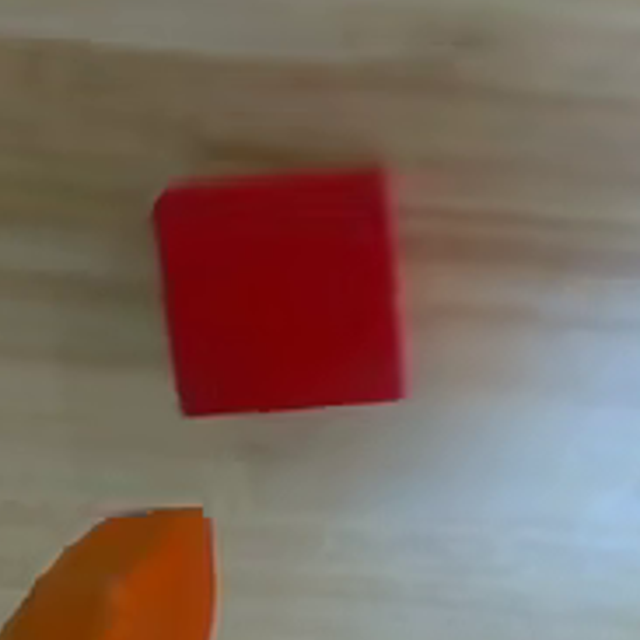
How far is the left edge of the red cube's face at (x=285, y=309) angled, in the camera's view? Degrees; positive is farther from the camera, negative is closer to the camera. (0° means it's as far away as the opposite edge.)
7
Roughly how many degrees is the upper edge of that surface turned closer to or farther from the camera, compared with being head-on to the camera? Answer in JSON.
{"direction": "closer", "degrees": 11}
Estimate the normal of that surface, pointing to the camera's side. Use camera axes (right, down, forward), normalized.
[-0.10, 0.20, -0.97]
